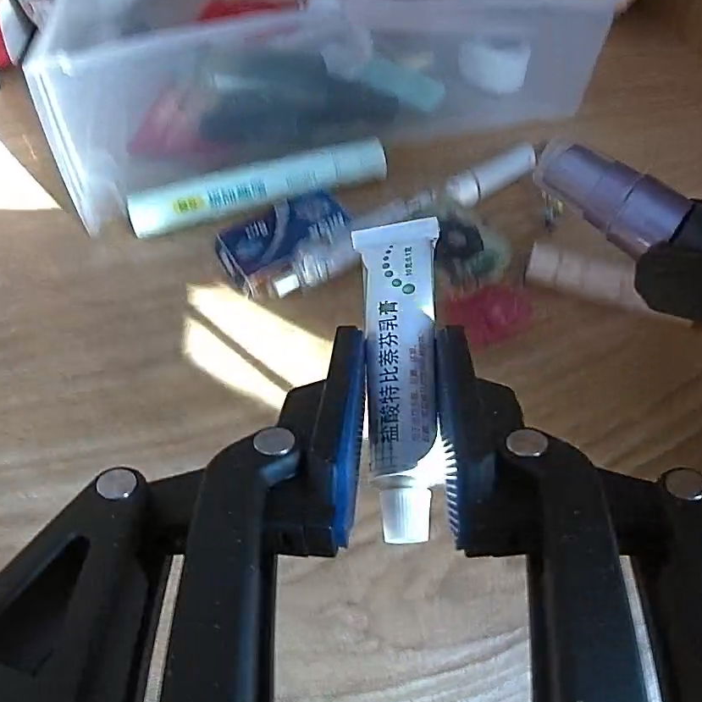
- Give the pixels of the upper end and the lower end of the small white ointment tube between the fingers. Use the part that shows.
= [398, 217] and [404, 480]
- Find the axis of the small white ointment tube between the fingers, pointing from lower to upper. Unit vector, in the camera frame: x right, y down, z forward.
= (0.04, -0.89, 0.45)
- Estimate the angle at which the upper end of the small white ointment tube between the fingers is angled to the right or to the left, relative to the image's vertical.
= 1° left.
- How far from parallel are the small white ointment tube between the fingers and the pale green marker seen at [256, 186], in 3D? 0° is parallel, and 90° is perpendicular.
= 66°.
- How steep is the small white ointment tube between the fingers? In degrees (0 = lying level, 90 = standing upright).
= 3°.
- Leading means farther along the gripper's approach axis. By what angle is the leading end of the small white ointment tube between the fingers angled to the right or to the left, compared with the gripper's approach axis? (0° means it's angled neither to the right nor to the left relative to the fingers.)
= 1° left.
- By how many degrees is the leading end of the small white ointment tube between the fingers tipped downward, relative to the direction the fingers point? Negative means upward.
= -33
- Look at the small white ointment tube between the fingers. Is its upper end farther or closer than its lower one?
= Farther.
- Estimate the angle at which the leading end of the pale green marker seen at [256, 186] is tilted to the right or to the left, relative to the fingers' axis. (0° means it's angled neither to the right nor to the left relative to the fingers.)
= 67° right.
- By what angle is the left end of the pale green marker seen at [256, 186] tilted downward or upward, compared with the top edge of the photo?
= 15° down.
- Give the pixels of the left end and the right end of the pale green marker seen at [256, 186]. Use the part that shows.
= [129, 221] and [385, 153]
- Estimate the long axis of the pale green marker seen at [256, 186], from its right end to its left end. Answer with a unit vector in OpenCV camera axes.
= (-0.93, 0.33, -0.17)
